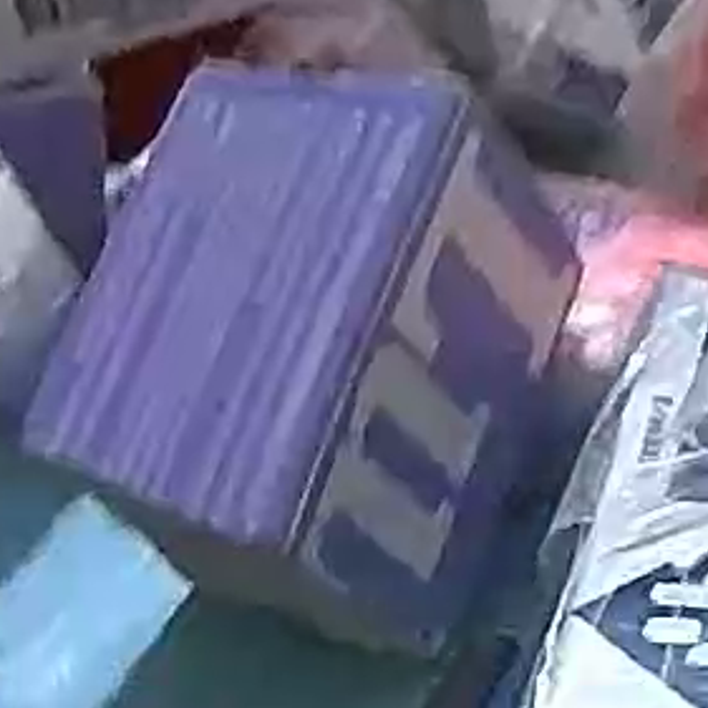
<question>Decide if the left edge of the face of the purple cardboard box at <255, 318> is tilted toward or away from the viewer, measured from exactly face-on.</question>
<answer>Away from the viewer.</answer>
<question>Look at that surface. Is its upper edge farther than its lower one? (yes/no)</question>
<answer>Yes.</answer>
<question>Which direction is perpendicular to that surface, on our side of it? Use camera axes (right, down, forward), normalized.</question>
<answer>(-0.45, -0.44, -0.78)</answer>
